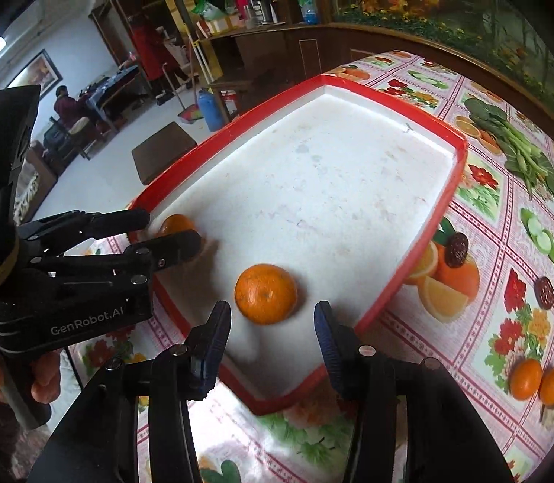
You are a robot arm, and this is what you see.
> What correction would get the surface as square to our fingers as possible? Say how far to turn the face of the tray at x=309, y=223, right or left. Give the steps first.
Normal (right, down, forward): [-0.16, -0.46, -0.87]
Fingers: [-0.03, -0.23, 0.97]
Result: Turn it right by 15°.
